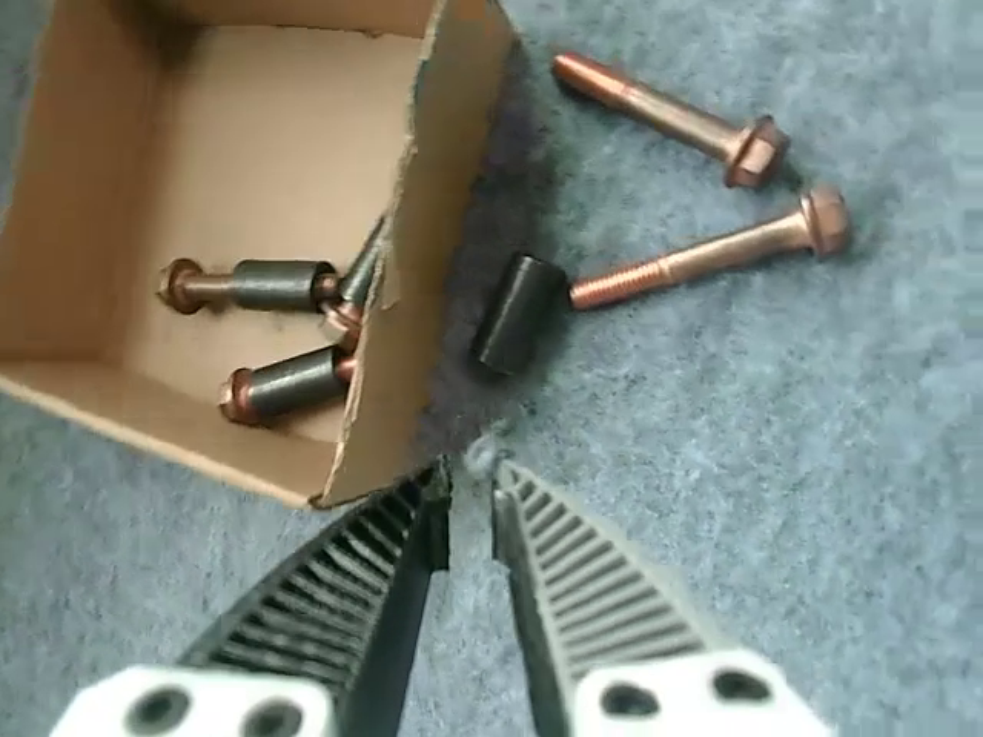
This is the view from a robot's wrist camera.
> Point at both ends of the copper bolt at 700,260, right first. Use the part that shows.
847,213 and 571,301
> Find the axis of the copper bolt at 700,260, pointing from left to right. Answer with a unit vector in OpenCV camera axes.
(0.87, -0.25, -0.43)
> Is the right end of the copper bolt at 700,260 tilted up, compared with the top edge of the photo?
Yes
